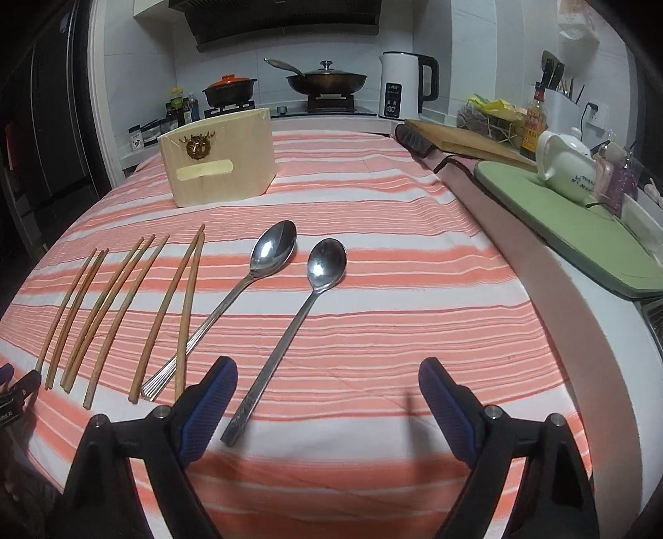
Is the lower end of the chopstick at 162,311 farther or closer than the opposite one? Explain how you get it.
Ends: lower 132,403; upper 204,224
Axis, upper to lower (right, down, forward): (0.11, 0.63, -0.77)
Result: closer

